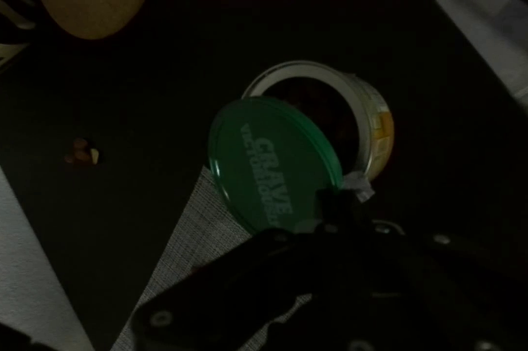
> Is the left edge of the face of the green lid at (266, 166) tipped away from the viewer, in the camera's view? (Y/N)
Y
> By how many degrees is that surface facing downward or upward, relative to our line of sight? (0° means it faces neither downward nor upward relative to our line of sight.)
22 deg down
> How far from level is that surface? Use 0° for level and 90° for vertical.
12 deg
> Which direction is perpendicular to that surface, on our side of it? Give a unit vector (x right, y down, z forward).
x=-0.56, y=0.33, z=-0.76
